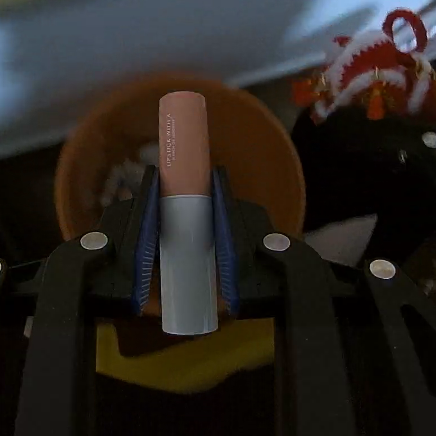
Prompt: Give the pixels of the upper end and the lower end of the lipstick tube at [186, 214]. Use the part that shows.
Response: [181, 91] and [191, 334]

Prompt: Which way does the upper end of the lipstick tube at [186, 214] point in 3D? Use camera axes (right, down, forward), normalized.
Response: (-0.06, -1.00, -0.01)

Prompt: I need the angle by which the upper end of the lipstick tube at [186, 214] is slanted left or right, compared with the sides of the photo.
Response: 3 deg left

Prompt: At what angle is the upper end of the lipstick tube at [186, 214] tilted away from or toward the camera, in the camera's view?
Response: 1 deg away

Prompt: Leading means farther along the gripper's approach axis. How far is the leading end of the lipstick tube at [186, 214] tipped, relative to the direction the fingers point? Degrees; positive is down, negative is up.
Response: -54

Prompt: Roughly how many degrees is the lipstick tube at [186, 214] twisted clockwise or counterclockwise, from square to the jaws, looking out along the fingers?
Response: 3 deg counterclockwise

